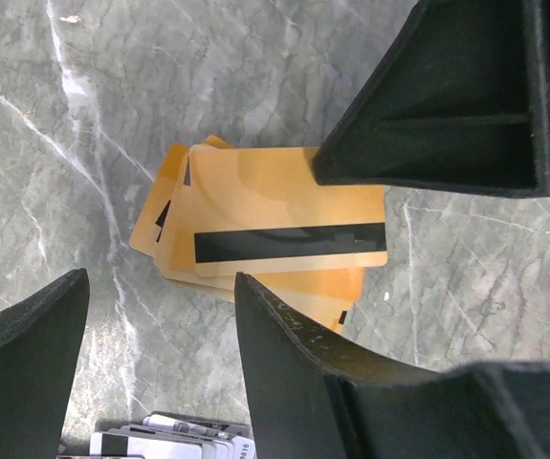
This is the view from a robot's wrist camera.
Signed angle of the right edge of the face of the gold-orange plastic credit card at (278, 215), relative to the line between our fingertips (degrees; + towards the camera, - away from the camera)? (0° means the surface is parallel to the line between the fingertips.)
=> -4
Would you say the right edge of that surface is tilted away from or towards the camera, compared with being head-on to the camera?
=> away
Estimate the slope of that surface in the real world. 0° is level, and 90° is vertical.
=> 6°
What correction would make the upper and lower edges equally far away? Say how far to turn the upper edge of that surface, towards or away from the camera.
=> turn it 3° towards the camera
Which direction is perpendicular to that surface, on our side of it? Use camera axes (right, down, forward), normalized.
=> x=0.30, y=-0.02, z=-0.95
